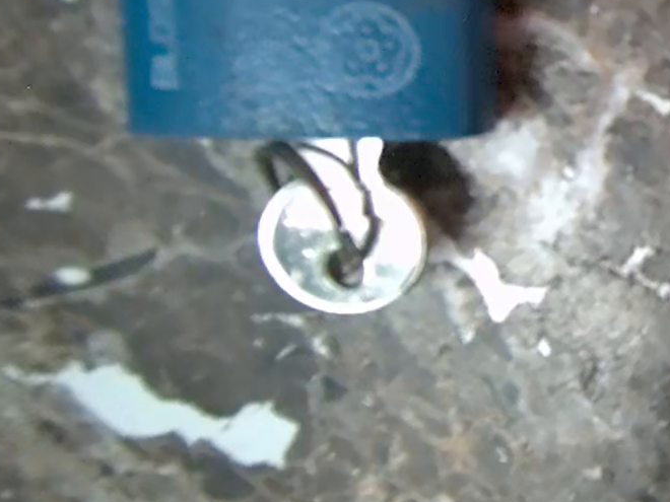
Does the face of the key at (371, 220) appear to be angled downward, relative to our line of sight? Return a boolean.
True
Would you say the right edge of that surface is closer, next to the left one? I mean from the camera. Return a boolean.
True
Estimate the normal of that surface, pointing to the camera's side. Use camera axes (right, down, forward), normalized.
(-0.46, 0.30, -0.84)
